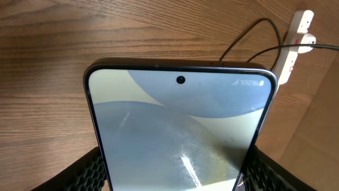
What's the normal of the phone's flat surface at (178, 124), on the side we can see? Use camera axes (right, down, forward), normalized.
x=0.00, y=0.50, z=-0.87

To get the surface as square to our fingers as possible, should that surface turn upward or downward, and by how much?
turn it 4 deg up

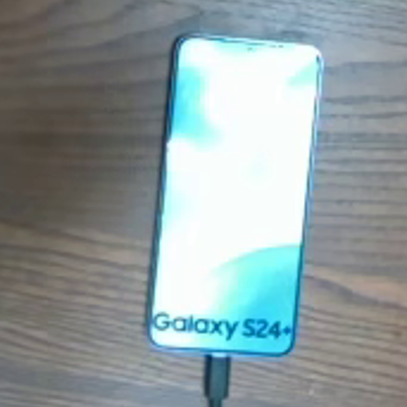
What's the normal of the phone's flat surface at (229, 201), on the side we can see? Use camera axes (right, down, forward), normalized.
x=0.08, y=0.21, z=-0.98

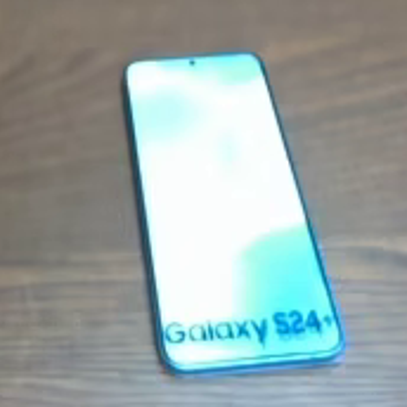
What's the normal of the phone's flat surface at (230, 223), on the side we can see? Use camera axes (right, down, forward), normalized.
x=0.08, y=-0.49, z=-0.87

